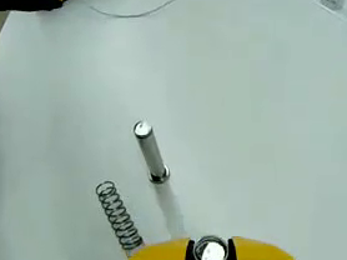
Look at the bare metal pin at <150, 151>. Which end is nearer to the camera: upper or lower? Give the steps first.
Ends: upper <139, 121>; lower <162, 182>
Axis, lower to upper (right, down, forward): (-0.14, -0.62, -0.77)
Result: The upper end
